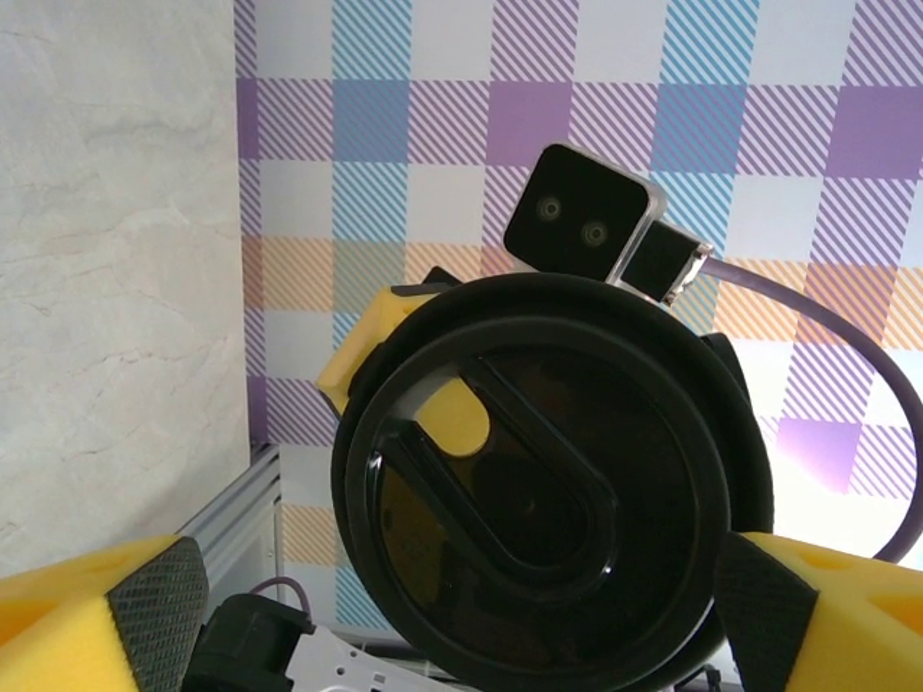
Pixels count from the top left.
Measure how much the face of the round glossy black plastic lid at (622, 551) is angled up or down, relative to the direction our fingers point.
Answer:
28° up
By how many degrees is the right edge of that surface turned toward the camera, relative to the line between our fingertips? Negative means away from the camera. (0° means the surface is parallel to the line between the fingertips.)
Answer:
18
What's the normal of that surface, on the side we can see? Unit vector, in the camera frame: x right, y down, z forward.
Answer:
x=-0.30, y=-0.03, z=-0.95
